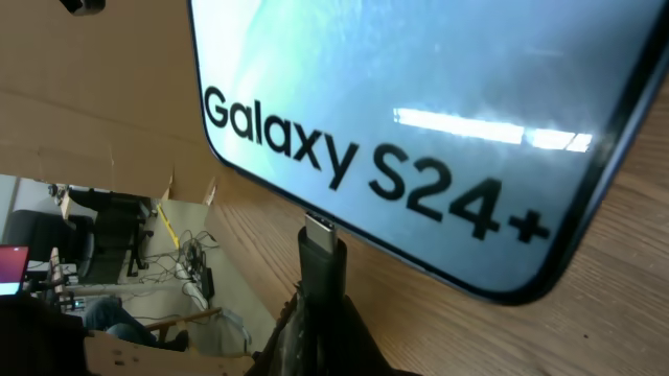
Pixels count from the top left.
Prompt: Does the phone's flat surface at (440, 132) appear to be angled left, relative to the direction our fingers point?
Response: Yes

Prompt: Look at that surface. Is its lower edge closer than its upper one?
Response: No

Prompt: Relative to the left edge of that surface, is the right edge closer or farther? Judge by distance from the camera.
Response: Closer

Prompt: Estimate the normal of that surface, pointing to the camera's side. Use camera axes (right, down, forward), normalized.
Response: [-0.62, 0.29, -0.73]

